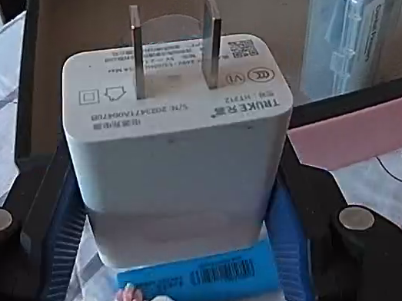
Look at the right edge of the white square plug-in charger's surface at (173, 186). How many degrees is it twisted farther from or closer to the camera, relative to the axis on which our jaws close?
Farther from the camera by 5°

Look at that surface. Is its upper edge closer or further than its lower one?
Closer

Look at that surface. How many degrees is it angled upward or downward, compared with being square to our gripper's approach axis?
Downward by 20°

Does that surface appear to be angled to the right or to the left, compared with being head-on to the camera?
To the right

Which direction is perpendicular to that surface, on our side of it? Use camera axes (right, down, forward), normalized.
x=0.14, y=0.79, z=-0.60

